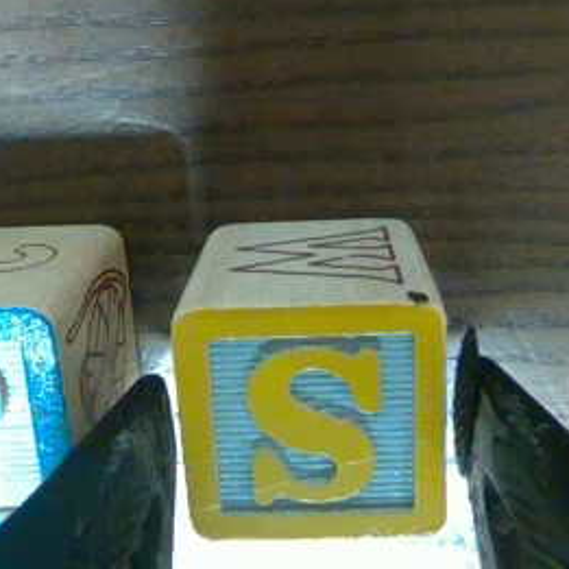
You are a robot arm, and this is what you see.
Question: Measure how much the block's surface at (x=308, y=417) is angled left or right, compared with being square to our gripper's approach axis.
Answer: 1° left.

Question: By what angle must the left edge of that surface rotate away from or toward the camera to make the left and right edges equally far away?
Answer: Turn it 2° toward the camera.

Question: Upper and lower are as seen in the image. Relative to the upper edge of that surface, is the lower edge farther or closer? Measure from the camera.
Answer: Farther.

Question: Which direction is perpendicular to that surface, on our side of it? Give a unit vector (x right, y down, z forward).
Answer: [-0.05, 0.36, -0.93]

